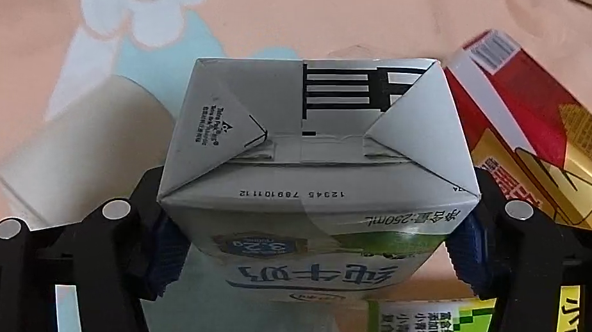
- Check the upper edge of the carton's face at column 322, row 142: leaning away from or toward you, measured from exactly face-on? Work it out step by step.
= Normal (right, down, forward): [-0.03, -0.46, -0.89]
Result: Away.
